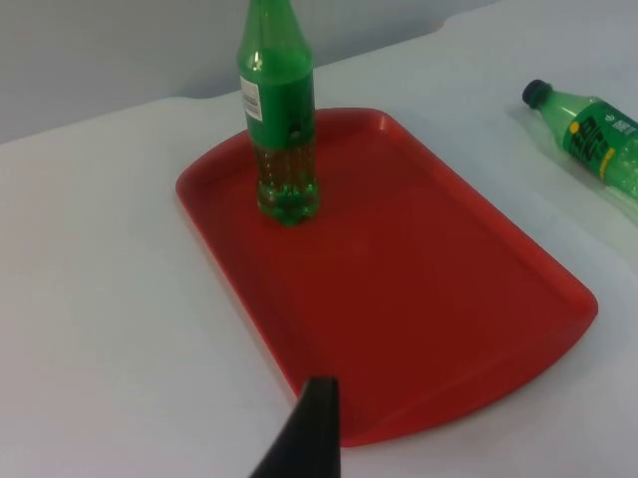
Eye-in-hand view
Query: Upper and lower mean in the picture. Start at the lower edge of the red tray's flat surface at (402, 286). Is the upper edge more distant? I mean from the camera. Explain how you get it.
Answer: Normal (right, down, forward): (-0.02, -0.71, -0.70)
Result: Yep.
